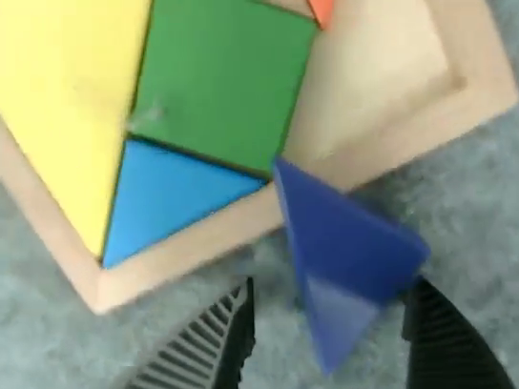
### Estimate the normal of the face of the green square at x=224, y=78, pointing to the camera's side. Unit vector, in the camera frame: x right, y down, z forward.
(-0.11, 0.20, -0.97)

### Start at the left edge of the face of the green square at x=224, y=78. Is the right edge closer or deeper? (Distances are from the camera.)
Closer.

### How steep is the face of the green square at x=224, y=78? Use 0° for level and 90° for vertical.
0°.

